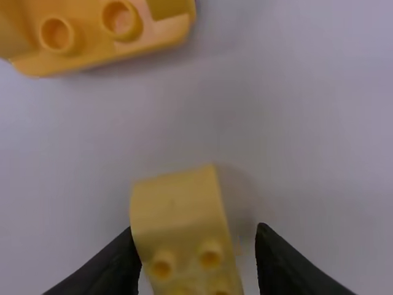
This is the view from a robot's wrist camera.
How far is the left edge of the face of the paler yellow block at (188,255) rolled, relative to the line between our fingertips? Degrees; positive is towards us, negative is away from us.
1
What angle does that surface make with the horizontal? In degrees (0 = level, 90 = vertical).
2°
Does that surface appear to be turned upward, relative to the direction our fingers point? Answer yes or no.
Yes
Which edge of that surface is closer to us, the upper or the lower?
The upper edge
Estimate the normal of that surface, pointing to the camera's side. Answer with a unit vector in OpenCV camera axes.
[0.01, 0.27, -0.96]
